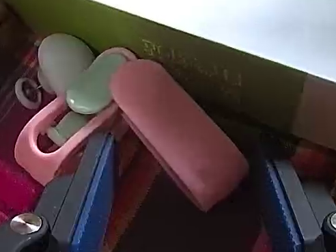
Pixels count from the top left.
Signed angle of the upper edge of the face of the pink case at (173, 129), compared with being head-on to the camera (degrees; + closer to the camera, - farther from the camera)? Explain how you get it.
Normal (right, down, forward): (-0.03, -0.32, -0.95)
Result: -18
